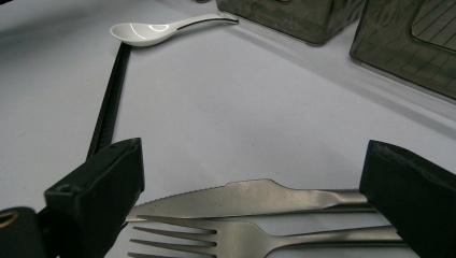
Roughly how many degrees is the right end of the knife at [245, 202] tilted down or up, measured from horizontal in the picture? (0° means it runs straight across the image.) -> Up by 3°
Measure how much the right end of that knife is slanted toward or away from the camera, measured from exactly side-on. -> Toward by 4°
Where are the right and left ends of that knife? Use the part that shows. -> [370, 194] and [127, 208]
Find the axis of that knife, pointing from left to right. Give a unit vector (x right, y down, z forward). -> (0.99, -0.09, -0.10)
